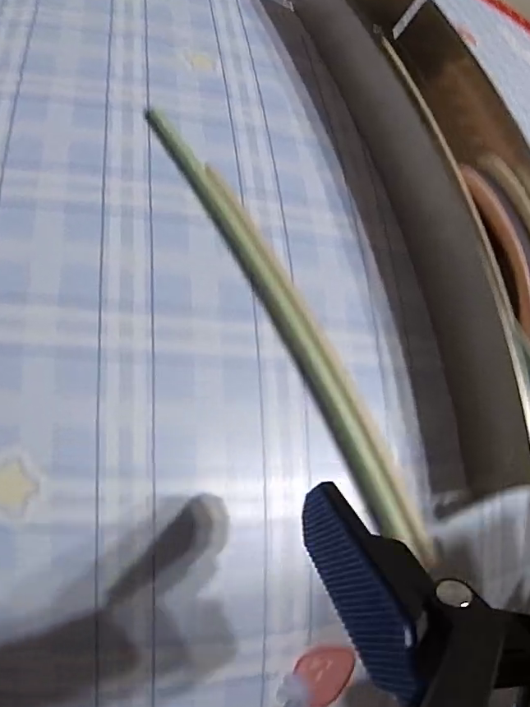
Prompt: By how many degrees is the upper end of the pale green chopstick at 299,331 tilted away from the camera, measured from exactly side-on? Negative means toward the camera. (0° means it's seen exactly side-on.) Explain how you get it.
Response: Ends: upper 150,107; lower 421,569
Axis, lower to upper (right, down, forward): [-0.51, -0.86, 0.04]
Result: 3

